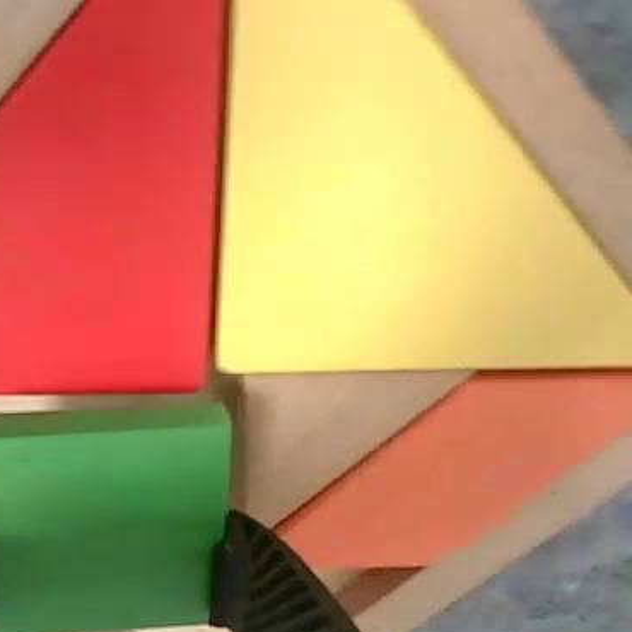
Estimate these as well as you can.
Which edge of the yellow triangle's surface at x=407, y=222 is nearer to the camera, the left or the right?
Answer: left
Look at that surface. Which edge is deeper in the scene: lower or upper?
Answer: lower
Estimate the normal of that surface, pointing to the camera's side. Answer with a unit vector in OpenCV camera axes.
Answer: x=0.26, y=0.35, z=-0.90
